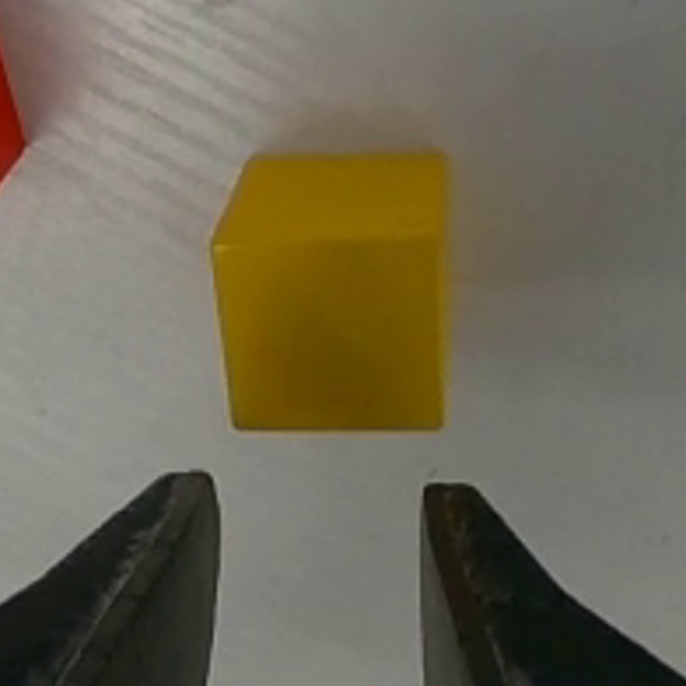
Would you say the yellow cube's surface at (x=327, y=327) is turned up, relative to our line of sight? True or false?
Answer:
false
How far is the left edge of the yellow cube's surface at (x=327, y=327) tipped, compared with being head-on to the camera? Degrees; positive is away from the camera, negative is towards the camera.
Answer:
6
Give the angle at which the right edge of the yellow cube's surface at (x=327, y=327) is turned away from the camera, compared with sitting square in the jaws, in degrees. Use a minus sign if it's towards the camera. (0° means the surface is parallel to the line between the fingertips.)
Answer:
-4
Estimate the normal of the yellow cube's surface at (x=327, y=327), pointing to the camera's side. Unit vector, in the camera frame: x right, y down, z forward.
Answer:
x=-0.09, y=0.47, z=-0.88
